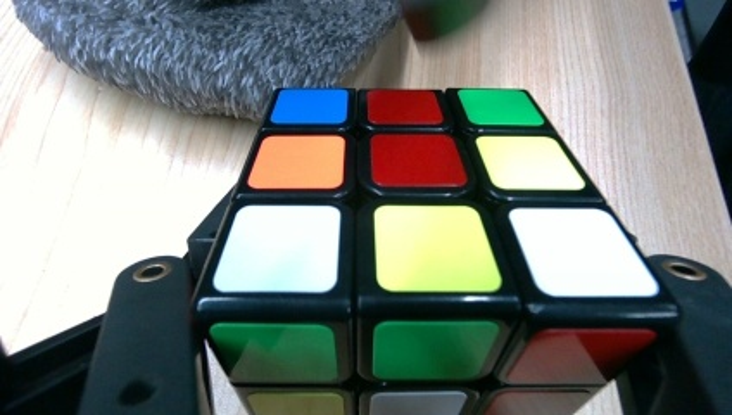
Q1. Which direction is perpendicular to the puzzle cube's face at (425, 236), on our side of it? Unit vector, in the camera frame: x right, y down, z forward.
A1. (0.00, -0.67, -0.74)

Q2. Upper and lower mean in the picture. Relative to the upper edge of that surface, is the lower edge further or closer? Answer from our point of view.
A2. Closer.

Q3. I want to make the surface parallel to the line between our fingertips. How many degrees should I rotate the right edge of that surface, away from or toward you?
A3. 0°.

